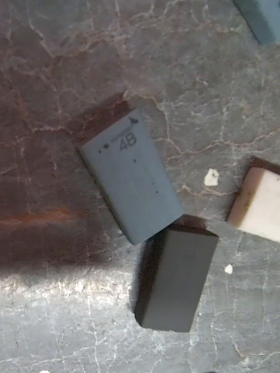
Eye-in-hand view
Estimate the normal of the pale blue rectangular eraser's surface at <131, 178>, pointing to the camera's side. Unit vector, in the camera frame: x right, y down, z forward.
(0.38, 0.19, -0.91)
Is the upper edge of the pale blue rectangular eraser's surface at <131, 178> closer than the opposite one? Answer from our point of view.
Yes
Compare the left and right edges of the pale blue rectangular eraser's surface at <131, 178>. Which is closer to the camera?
The left edge
